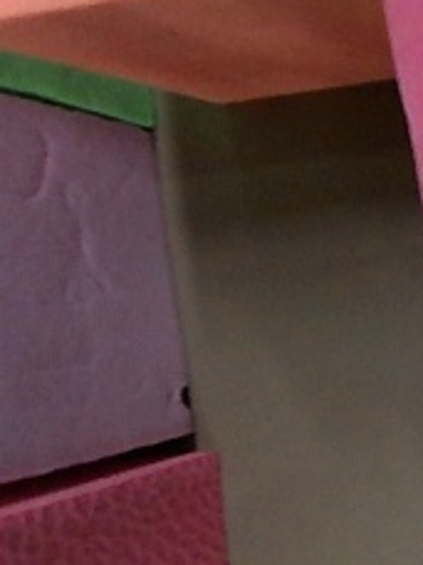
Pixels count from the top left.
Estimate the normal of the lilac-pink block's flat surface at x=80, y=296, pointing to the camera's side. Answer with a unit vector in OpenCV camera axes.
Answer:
x=0.84, y=-0.13, z=-0.53
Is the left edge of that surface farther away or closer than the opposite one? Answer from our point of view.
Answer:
closer
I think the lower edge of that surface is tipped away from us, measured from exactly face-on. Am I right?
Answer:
no
